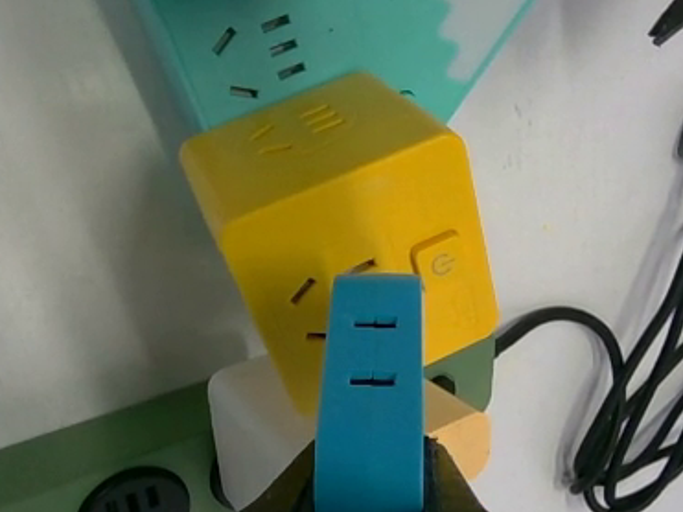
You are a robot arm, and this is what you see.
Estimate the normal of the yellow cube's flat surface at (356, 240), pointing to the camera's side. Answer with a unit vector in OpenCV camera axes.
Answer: [0.30, 0.38, -0.87]
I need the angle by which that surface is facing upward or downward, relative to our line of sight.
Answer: down by 23°
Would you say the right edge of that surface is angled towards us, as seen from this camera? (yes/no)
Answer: no
